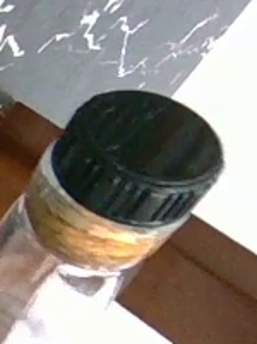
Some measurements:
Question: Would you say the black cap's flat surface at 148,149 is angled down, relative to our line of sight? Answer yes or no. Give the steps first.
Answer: Normal (right, down, forward): x=0.44, y=-0.56, z=-0.70
Result: No.

